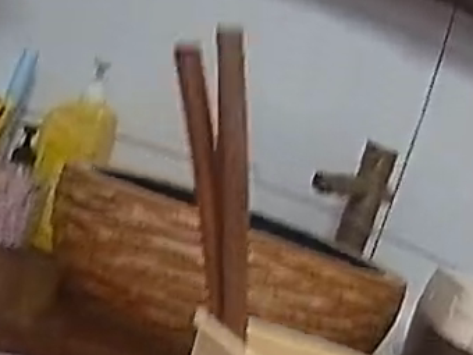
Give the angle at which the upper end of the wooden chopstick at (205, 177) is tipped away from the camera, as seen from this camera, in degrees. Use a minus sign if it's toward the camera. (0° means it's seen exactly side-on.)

3

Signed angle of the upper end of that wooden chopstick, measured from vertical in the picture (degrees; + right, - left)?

-7

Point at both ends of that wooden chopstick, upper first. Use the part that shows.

(187, 42) and (218, 315)

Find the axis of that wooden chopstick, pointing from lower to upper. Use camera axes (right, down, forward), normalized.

x=-0.07, y=-1.00, z=0.05

